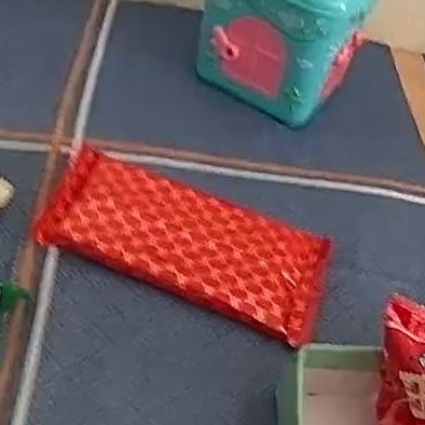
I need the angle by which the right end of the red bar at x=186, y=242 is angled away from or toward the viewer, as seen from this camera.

toward the viewer by 3°

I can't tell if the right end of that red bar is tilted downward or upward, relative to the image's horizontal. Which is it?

downward

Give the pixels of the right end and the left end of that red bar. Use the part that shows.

x=324, y=303 and x=46, y=186

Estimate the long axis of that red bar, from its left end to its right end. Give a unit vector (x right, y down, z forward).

[0.93, 0.38, -0.03]

